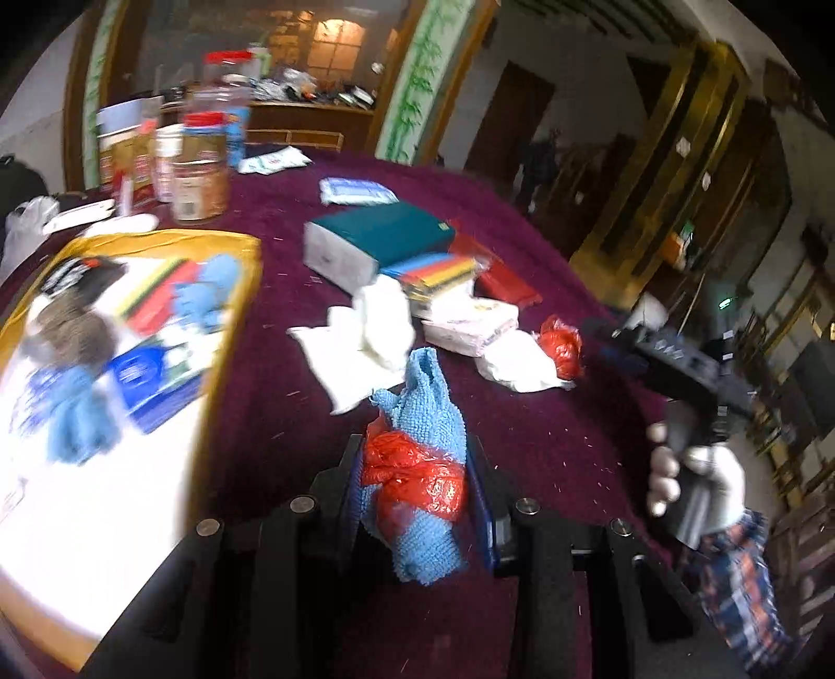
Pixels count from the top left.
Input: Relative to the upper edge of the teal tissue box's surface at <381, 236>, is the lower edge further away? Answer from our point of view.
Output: No.
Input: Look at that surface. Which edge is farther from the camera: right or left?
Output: Right.
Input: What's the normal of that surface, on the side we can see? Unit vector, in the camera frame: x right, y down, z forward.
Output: (0.32, -0.67, -0.67)
